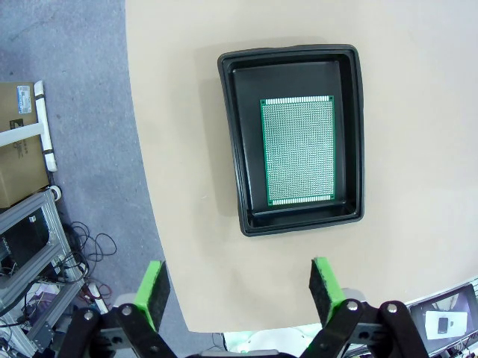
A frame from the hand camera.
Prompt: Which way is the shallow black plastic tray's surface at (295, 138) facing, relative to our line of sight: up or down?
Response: down

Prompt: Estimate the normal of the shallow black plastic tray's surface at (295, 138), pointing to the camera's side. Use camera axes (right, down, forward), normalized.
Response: [-0.02, 0.31, -0.95]

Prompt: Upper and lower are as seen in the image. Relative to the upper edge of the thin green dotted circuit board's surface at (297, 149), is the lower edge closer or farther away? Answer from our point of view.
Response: farther away

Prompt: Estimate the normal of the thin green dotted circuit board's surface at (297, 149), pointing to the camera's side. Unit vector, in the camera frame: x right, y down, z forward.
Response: [-0.03, 0.31, -0.95]

